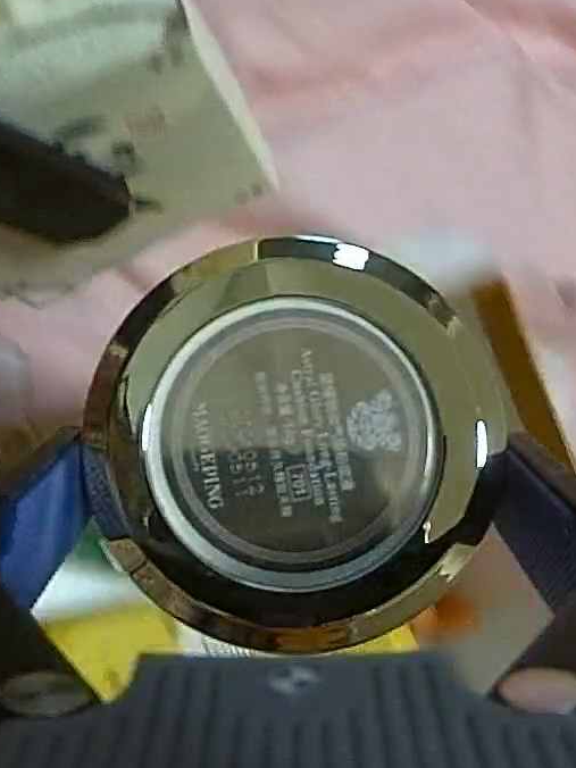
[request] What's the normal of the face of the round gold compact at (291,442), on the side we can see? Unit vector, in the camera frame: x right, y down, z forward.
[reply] x=0.00, y=-0.10, z=-0.99
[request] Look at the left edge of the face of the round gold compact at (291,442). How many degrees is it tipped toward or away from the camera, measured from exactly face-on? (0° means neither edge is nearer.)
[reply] 0 deg
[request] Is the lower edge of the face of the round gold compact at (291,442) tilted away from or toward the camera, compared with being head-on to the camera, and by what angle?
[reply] 2 deg toward
